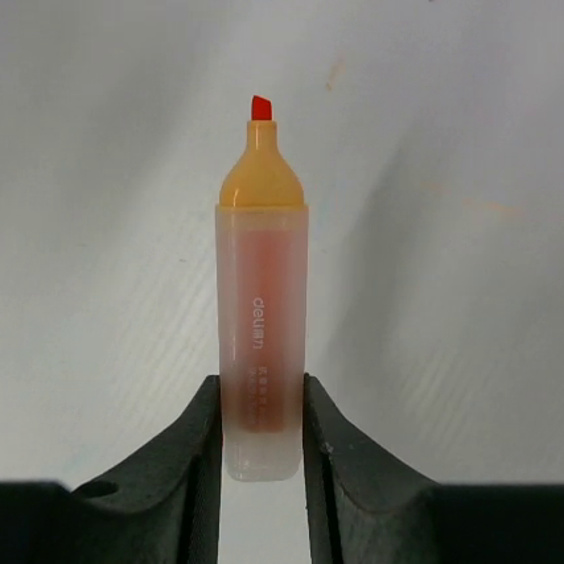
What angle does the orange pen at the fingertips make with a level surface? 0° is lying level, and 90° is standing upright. 11 deg.
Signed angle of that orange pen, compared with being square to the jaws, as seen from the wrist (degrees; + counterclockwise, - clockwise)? 1
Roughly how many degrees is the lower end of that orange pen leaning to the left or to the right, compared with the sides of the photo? 2 deg right.
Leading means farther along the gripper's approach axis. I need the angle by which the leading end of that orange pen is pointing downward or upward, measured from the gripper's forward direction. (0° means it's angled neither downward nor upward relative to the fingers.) 57 deg up.
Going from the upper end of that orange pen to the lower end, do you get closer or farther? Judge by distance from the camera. Farther.
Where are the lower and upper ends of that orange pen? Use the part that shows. (268, 480) and (258, 97)
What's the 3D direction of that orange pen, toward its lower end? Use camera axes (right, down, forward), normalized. (0.02, 0.98, 0.21)
